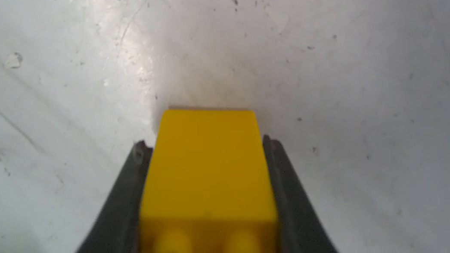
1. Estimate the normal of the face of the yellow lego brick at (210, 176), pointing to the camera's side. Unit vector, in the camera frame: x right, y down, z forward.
(0.05, -0.78, -0.62)
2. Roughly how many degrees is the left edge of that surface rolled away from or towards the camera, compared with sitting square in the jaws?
1 degree towards.
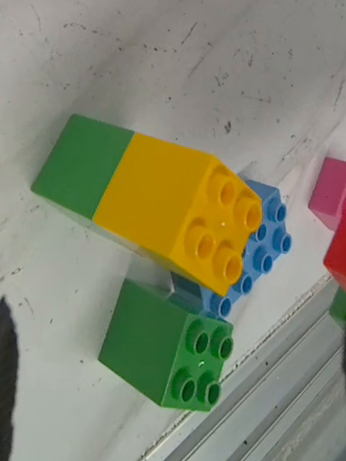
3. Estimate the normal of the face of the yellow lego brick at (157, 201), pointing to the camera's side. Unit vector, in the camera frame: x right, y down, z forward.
(-0.55, -0.35, -0.76)
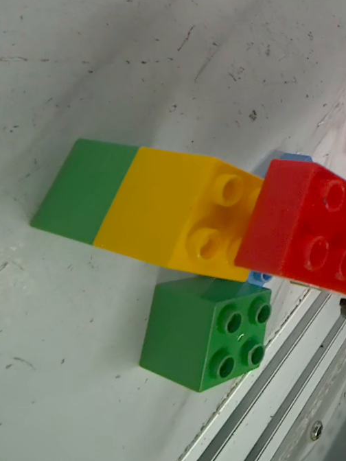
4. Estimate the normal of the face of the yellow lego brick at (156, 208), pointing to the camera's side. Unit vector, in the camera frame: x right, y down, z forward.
(-0.73, -0.29, -0.61)
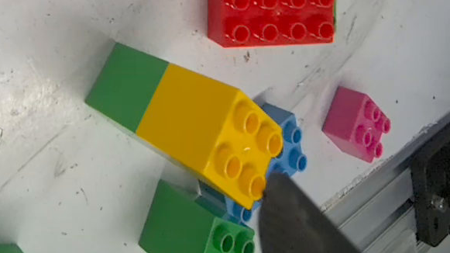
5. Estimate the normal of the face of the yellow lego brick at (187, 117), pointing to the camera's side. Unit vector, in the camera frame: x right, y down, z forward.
(-0.51, -0.39, -0.76)
